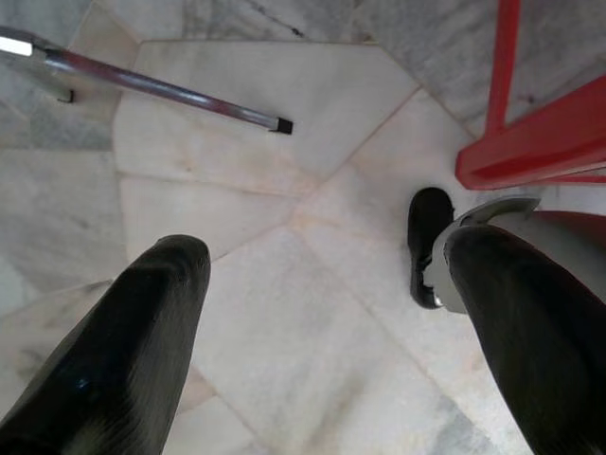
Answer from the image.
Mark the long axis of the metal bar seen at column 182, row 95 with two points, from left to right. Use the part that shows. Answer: column 45, row 54 and column 292, row 128
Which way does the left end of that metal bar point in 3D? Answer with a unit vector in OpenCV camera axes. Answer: (-0.62, 0.01, -0.78)
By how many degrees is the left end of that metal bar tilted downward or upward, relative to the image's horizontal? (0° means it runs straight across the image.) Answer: 17° upward
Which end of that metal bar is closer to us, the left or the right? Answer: the left end
